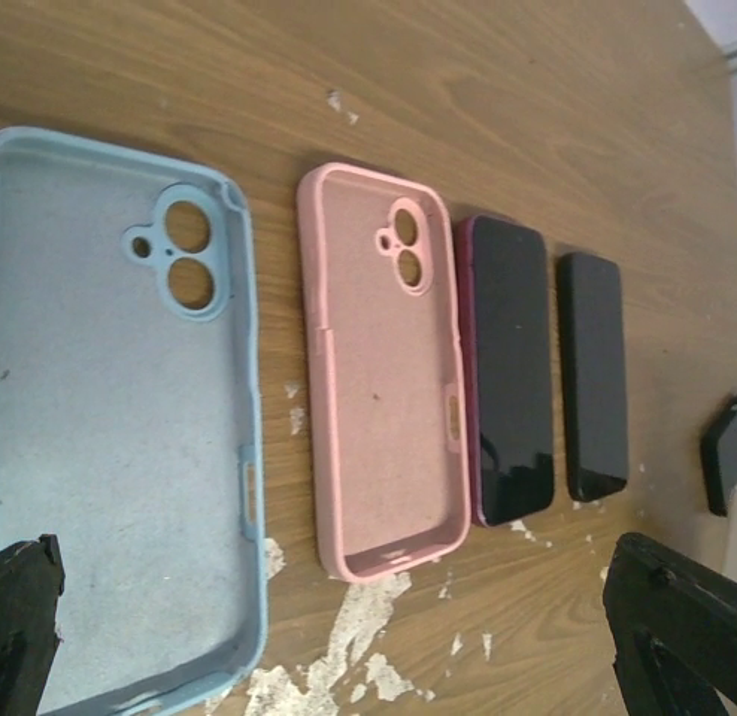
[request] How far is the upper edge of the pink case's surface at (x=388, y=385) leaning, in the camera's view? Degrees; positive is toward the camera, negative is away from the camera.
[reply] -3
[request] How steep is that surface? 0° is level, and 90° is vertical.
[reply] 2°.
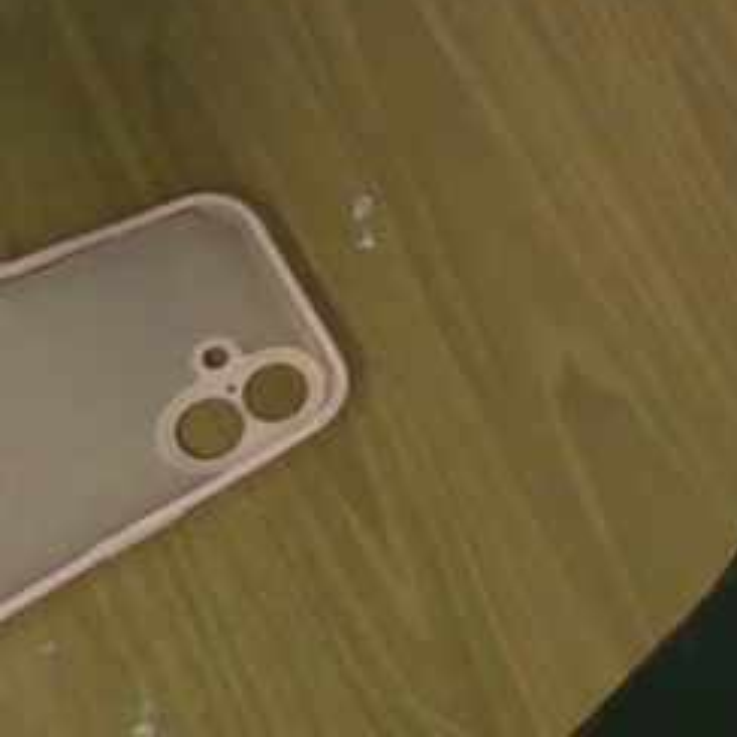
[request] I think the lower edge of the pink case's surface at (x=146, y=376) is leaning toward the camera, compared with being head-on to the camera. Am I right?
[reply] Yep.
